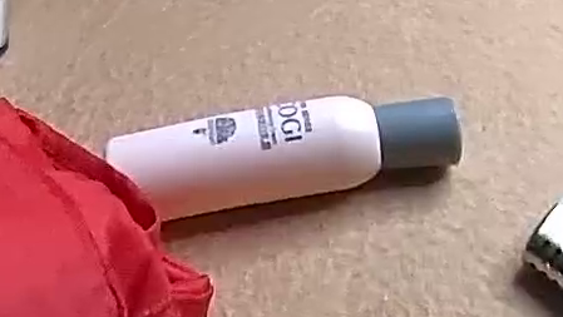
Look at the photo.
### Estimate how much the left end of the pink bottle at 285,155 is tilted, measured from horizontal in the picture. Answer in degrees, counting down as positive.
9

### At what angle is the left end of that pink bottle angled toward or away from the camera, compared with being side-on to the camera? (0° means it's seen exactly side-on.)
5 deg toward

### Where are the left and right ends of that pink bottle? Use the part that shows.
110,190 and 461,134

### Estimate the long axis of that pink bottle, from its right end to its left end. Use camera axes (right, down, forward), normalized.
(-0.98, 0.16, -0.07)

